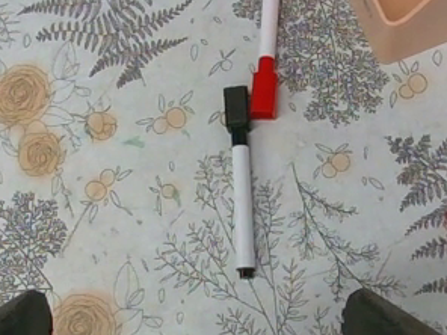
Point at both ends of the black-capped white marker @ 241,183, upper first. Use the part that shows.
236,86 and 246,278

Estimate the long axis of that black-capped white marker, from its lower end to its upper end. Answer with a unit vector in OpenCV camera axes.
x=-0.04, y=-0.96, z=0.29

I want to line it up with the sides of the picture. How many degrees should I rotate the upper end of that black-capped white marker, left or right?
turn it right by 3 deg

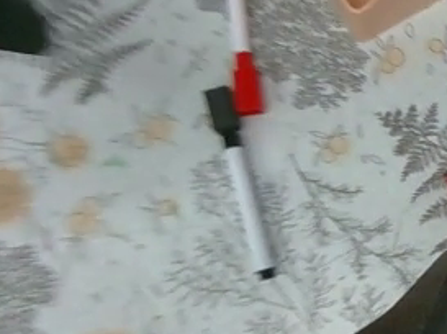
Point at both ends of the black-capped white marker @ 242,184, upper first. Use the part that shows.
217,88 and 267,279

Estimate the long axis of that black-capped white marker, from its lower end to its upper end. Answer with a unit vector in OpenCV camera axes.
x=-0.22, y=-0.95, z=0.23

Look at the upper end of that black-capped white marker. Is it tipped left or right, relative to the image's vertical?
left

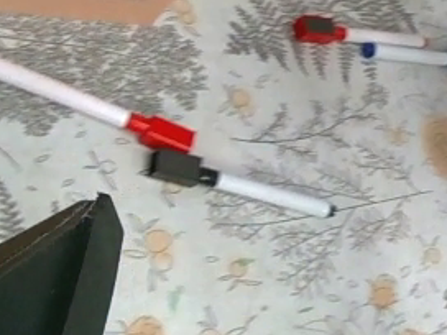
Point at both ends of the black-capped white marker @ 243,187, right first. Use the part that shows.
335,213 and 148,160

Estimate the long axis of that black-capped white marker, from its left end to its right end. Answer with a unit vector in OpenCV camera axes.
x=0.88, y=0.26, z=0.40

